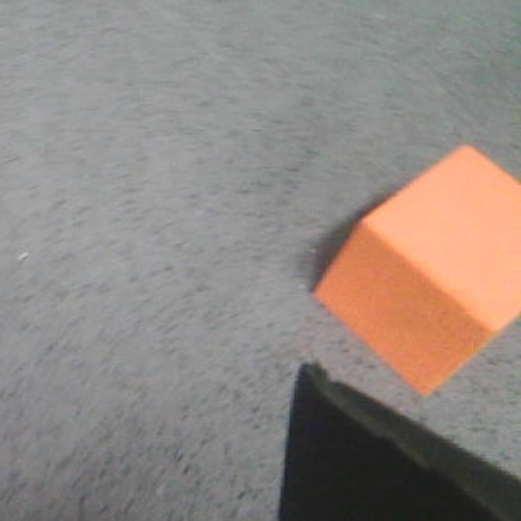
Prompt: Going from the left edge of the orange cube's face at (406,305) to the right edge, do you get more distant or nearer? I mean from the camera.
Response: Nearer

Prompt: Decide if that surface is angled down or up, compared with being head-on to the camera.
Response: Down

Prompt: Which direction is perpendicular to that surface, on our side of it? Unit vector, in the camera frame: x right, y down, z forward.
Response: [-0.68, 0.50, -0.53]

